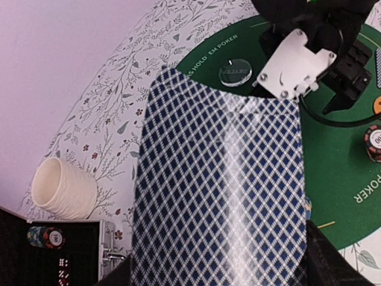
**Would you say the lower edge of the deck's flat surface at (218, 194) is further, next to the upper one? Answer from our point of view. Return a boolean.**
false

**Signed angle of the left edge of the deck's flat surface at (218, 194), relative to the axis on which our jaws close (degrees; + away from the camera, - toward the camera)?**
-15

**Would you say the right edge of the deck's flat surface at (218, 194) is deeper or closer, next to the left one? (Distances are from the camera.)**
deeper

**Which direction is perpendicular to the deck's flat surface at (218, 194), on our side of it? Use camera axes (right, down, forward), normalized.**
[0.10, -0.35, -0.93]

